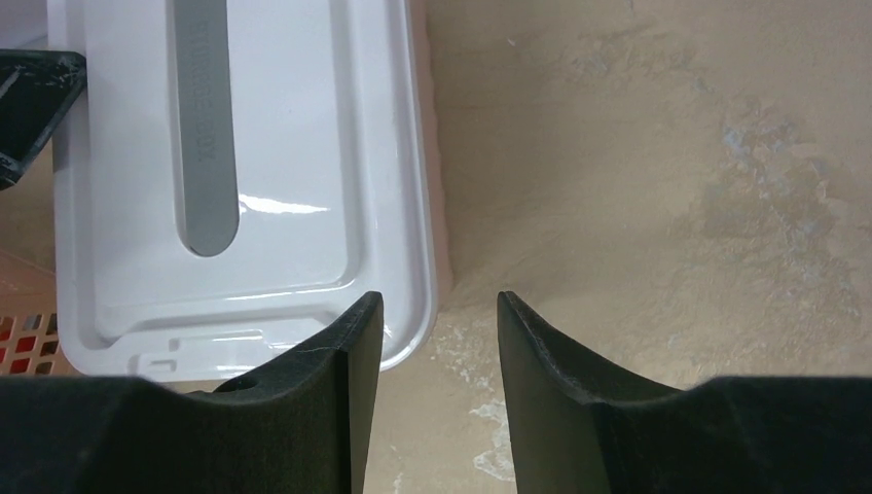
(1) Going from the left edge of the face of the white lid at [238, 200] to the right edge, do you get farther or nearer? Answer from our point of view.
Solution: Nearer.
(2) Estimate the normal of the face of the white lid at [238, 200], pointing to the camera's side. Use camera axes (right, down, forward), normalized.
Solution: x=-0.27, y=-0.05, z=-0.96
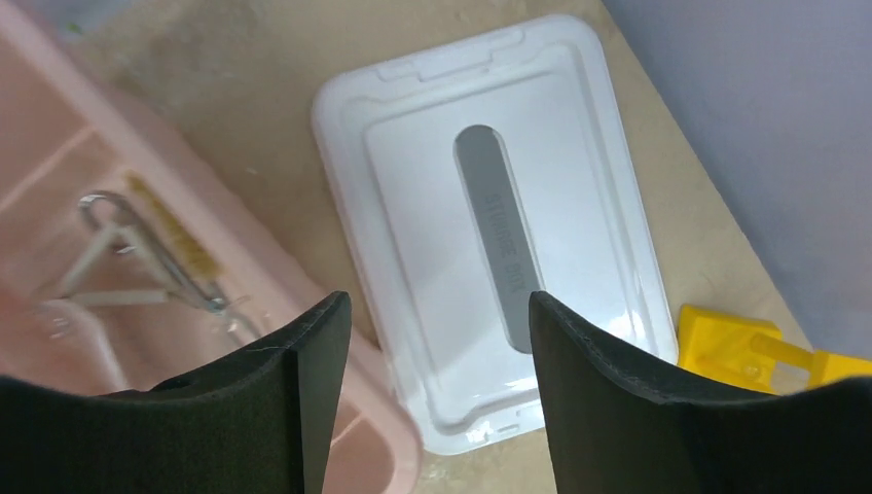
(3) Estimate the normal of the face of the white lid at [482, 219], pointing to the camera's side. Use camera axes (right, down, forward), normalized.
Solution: x=0.03, y=0.05, z=-1.00
